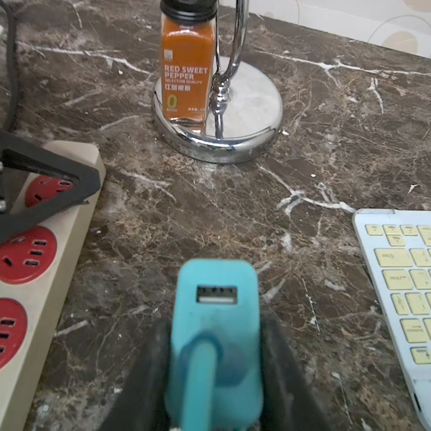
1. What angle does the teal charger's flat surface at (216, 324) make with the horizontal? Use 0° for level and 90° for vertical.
7 degrees
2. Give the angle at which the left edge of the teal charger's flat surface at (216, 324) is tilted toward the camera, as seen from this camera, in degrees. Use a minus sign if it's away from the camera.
2
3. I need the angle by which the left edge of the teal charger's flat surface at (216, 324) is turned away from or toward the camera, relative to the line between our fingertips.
toward by 1 degree
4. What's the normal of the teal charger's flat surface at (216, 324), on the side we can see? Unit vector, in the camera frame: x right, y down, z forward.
(0.02, -0.41, -0.91)
